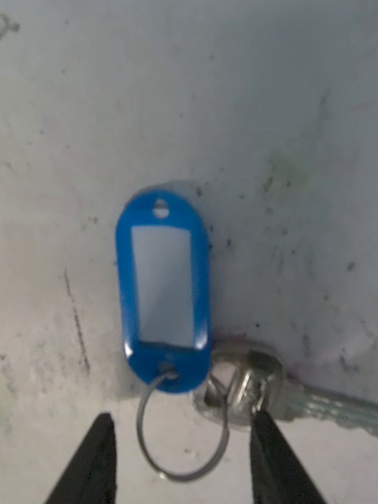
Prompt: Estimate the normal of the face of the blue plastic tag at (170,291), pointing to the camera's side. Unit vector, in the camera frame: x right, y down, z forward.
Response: [-0.11, 0.38, -0.92]

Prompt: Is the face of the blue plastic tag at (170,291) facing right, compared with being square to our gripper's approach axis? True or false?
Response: False

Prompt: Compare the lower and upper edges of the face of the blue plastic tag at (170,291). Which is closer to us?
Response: Upper

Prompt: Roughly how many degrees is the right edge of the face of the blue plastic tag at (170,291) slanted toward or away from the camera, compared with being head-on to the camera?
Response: Toward by 10 degrees

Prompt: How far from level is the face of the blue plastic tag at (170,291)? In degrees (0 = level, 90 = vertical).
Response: 3 degrees

